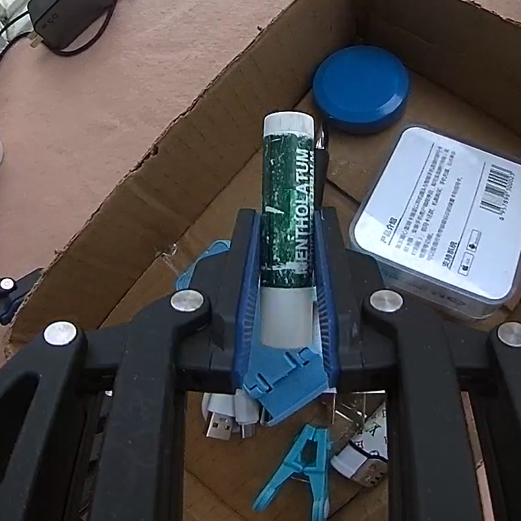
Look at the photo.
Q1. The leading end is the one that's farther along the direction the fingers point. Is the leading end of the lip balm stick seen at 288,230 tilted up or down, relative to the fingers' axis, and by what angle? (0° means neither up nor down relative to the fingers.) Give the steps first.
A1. Ends: upper 290,111; lower 286,348
Axis, lower to upper (right, down, forward): [0.03, -1.00, -0.01]
Fingers: [0.05, -0.57, 0.82]
Result: up by 55°

